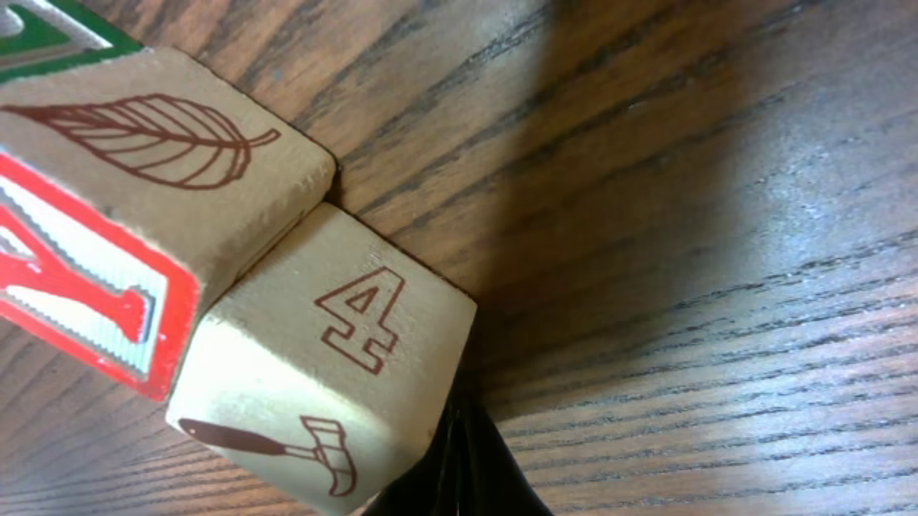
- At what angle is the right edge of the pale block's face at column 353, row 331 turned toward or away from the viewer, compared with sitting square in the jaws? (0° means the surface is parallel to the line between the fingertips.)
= 28° away
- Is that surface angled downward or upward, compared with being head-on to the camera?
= Up
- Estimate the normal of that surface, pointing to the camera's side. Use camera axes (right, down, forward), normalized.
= x=0.48, y=-0.63, z=-0.61
